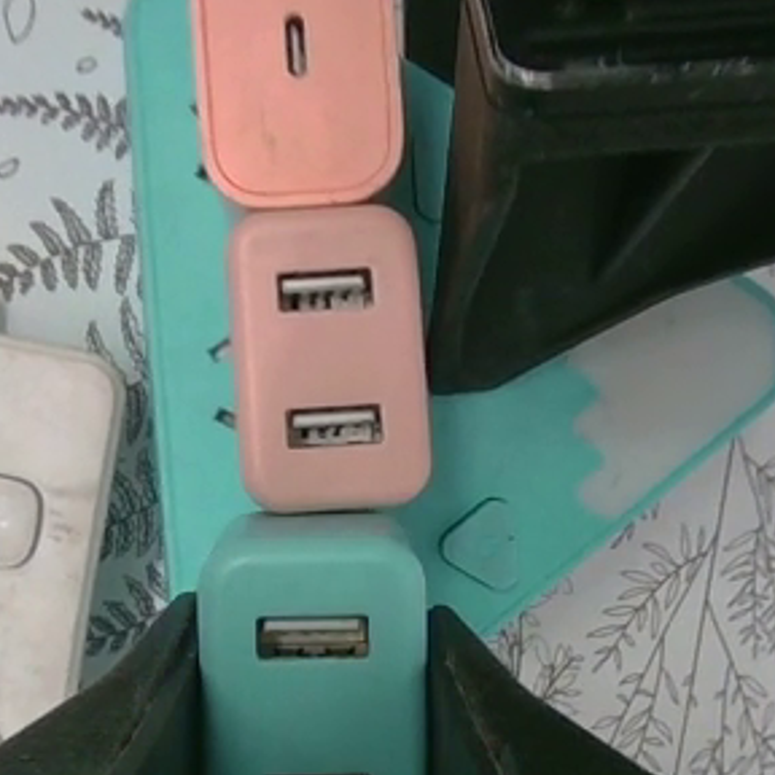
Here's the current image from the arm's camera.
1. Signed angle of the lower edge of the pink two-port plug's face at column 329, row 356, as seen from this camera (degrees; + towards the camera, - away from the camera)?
4
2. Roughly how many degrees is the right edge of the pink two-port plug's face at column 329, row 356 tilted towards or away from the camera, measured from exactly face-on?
away from the camera by 5 deg
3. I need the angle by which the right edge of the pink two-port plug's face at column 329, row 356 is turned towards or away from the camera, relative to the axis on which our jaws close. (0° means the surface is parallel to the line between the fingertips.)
away from the camera by 5 deg
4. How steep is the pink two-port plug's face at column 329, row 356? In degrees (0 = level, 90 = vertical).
10 deg
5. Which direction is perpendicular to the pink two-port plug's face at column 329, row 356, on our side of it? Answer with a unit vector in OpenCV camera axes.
x=0.14, y=-0.03, z=-0.99
